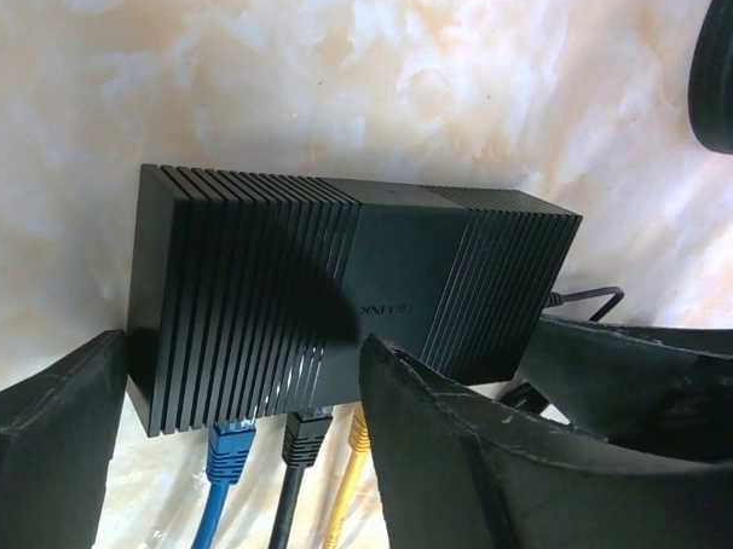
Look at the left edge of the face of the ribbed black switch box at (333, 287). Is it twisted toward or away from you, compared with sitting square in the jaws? toward
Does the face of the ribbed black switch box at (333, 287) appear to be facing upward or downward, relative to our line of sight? down
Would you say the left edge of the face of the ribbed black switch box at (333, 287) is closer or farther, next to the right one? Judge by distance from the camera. closer
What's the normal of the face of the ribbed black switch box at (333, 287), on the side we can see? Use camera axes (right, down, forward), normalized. [0.56, 0.39, -0.73]
